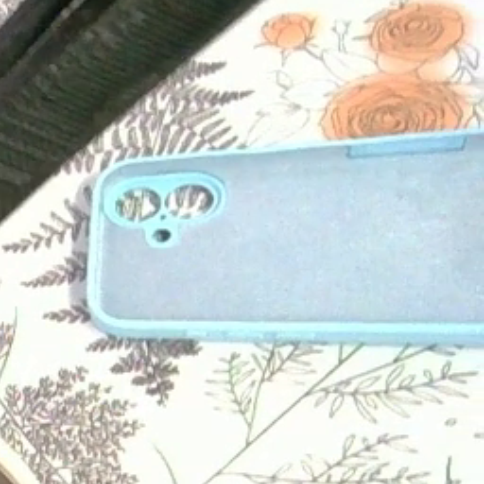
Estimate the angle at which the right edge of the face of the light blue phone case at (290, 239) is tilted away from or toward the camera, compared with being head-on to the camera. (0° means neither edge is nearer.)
2° away from the camera
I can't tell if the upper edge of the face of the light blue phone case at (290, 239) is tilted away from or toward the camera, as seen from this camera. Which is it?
away from the camera
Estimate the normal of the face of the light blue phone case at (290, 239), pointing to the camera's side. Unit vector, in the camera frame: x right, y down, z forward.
[-0.01, -0.53, -0.85]
